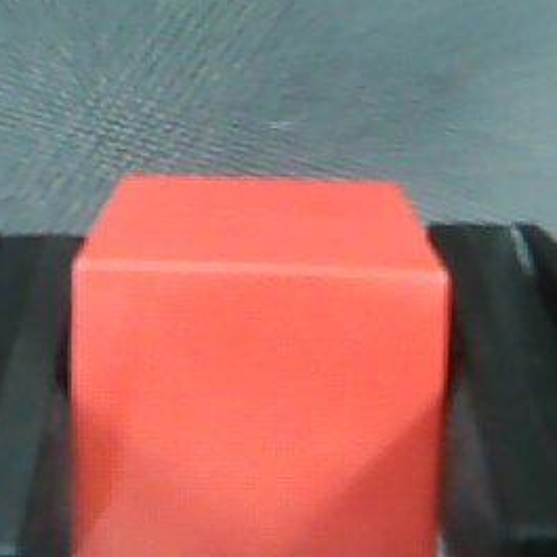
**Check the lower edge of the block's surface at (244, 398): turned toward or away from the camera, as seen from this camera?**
Away.

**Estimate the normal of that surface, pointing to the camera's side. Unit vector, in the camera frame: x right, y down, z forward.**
(0.02, 0.37, -0.93)

